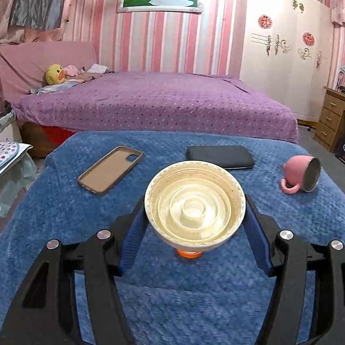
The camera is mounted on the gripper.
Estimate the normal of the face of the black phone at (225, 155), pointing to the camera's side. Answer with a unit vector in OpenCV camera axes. [0.03, -0.72, -0.69]
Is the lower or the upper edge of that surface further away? upper
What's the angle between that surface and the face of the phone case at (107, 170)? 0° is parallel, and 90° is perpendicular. 6 degrees
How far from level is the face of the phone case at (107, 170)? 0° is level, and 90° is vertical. 2 degrees
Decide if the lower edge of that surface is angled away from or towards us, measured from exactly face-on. towards
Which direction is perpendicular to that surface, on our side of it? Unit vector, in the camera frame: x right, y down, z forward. [0.05, -0.79, -0.62]
